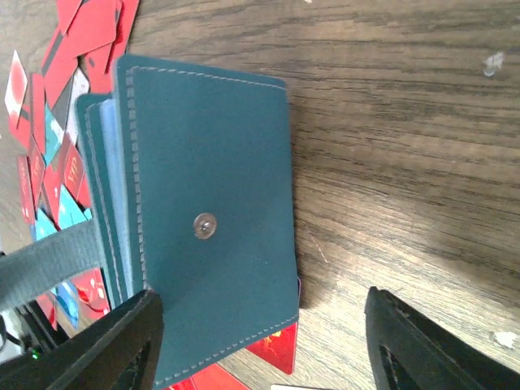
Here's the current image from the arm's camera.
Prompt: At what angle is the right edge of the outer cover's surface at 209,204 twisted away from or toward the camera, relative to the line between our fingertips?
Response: 43° away

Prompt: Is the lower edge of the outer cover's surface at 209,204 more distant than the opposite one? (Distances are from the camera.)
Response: yes

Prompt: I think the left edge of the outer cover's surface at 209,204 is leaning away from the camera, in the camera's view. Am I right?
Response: no

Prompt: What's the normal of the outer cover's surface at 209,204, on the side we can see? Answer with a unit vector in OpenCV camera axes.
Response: [0.67, 0.11, -0.73]

